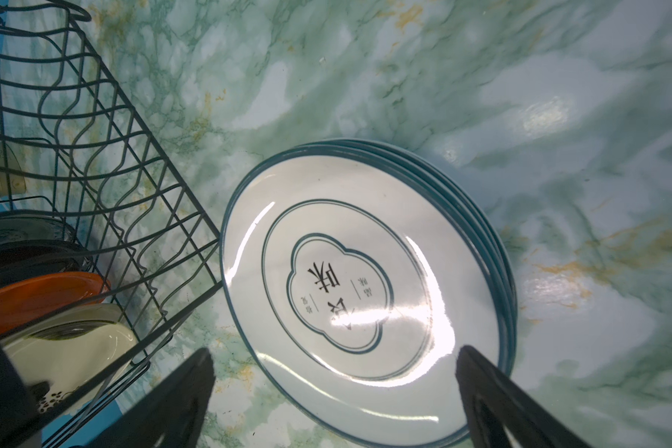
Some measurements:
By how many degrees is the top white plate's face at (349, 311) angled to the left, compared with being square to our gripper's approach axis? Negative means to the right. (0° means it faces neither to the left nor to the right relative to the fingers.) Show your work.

Normal (right, down, forward): [-0.46, 0.29, -0.84]
Fingers: [-0.02, -0.47, 0.88]
Result: 29

